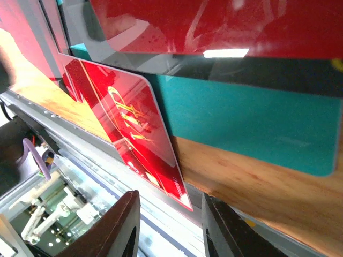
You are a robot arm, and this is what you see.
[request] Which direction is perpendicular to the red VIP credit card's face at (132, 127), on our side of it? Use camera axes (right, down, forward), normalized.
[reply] (-0.63, 0.62, -0.47)
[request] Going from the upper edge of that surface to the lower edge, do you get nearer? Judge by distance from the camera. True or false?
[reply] False
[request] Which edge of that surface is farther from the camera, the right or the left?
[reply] The left edge
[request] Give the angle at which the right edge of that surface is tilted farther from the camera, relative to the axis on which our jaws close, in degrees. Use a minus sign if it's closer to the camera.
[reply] -39
